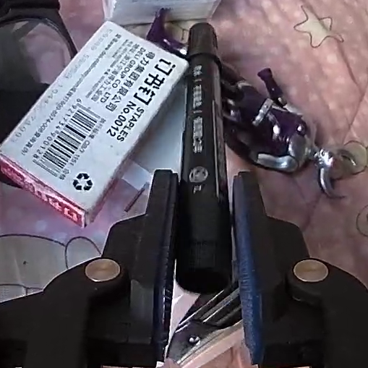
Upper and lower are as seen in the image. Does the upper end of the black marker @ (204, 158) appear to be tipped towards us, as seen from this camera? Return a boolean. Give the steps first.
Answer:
Ends: upper (205, 22); lower (202, 293)
Axis, lower to upper (right, down, forward): x=0.04, y=-0.73, z=0.68
Result: False
